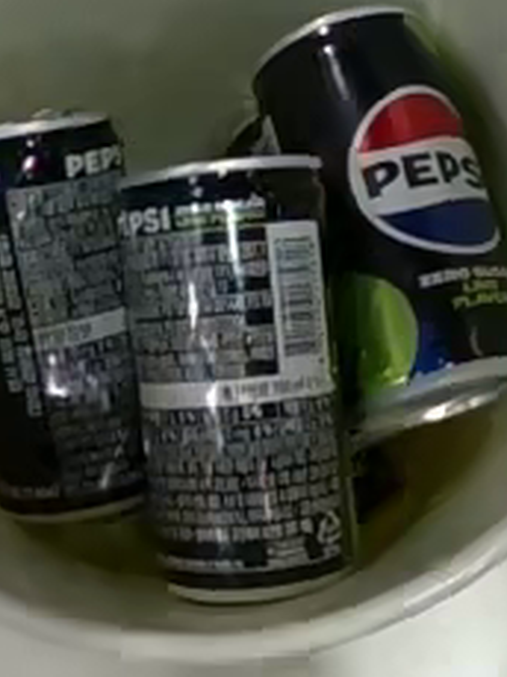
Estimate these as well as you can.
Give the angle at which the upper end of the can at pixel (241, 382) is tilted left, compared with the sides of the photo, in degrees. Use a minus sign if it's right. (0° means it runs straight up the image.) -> 5
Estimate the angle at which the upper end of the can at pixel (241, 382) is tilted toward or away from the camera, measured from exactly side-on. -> 4 degrees toward
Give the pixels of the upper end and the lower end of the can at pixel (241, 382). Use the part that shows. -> (219, 160) and (262, 600)
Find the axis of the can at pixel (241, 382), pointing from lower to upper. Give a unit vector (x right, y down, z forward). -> (-0.10, -0.99, -0.03)
